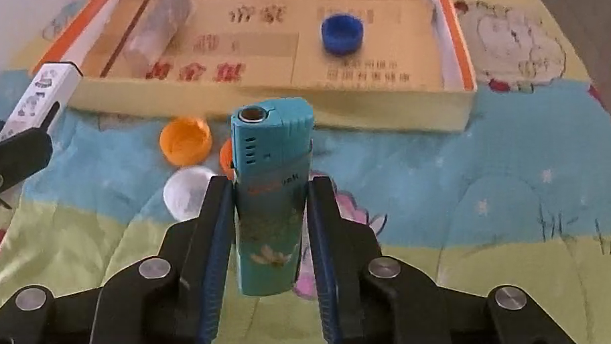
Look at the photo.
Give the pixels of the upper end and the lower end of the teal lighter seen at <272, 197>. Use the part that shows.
<274, 97> and <269, 296>
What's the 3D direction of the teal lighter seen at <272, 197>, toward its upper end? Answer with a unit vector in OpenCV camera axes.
x=0.06, y=-0.85, z=-0.53
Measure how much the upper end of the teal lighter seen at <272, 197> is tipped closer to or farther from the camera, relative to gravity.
20 degrees farther.
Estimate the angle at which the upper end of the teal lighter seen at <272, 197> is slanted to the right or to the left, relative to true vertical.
11 degrees right.
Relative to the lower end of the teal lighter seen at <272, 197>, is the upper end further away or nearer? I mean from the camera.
Nearer.
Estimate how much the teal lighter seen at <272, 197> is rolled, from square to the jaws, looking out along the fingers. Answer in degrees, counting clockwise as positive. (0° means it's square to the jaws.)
1
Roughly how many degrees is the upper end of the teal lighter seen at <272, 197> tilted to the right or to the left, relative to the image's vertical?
2 degrees right.
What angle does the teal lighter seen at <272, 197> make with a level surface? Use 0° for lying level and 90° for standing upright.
67 degrees.
